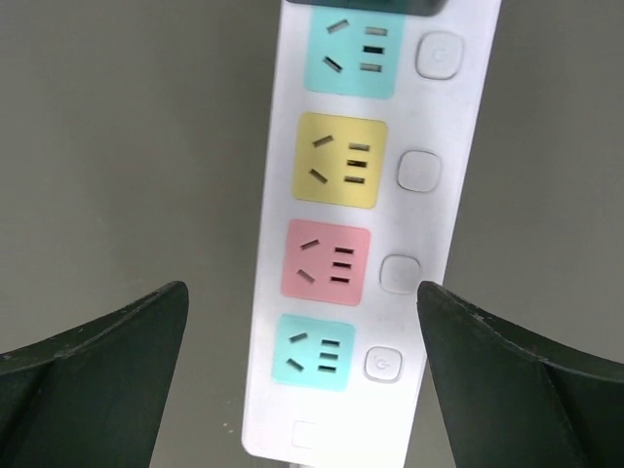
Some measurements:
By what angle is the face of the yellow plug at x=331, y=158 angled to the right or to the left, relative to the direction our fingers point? 7 degrees to the left
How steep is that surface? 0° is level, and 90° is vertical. 1 degree
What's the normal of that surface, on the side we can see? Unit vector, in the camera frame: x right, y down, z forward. (-0.09, 0.20, -0.98)
